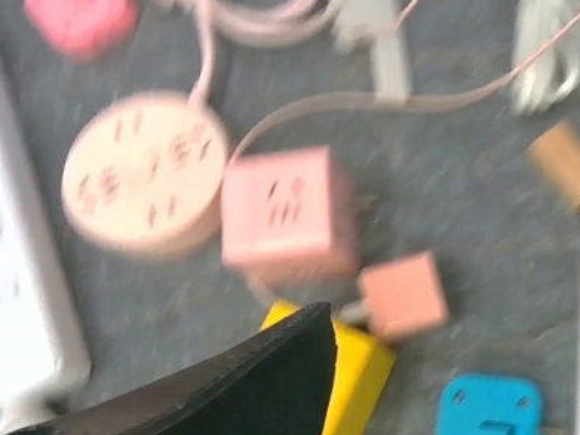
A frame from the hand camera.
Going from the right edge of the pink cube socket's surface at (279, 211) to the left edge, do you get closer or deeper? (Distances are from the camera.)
deeper
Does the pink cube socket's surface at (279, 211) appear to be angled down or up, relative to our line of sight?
up
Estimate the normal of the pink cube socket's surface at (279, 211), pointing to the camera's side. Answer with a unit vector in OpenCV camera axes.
(-0.34, -0.35, -0.87)
